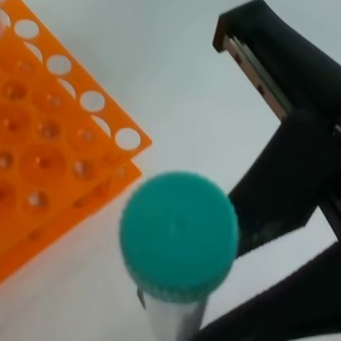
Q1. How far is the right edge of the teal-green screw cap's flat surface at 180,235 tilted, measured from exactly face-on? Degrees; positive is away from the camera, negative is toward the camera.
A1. 4

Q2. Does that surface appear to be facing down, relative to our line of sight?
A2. no

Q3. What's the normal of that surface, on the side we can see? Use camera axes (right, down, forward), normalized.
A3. [0.06, -0.34, -0.94]

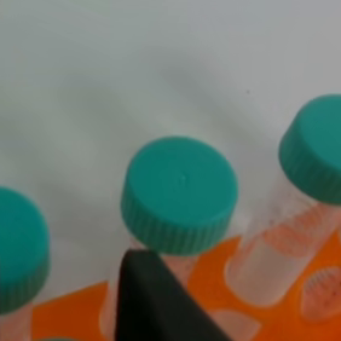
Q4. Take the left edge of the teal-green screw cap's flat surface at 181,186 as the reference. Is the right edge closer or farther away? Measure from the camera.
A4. farther away

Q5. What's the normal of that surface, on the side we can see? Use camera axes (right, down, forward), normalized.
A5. [0.15, -0.58, -0.80]

